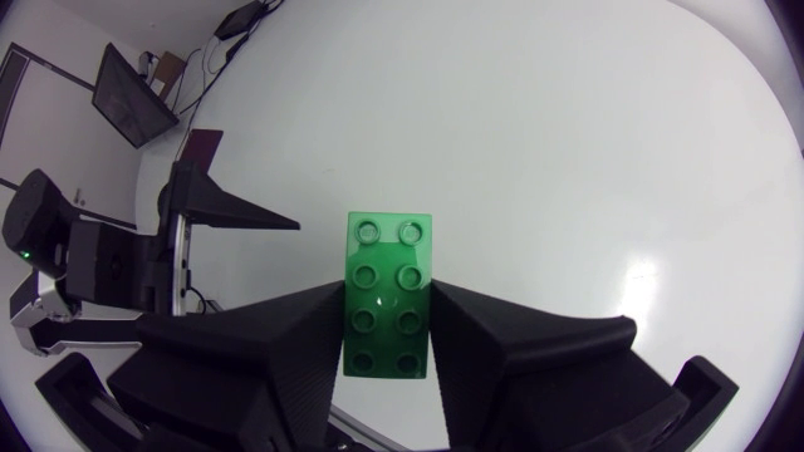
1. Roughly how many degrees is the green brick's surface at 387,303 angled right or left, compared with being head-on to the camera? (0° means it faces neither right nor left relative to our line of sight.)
0 deg.
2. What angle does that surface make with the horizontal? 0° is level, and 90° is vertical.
25 deg.
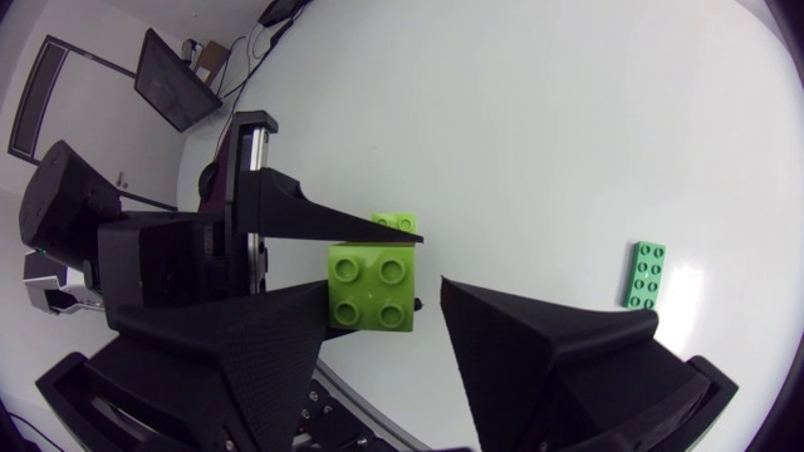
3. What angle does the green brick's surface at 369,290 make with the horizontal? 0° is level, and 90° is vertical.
32 deg.
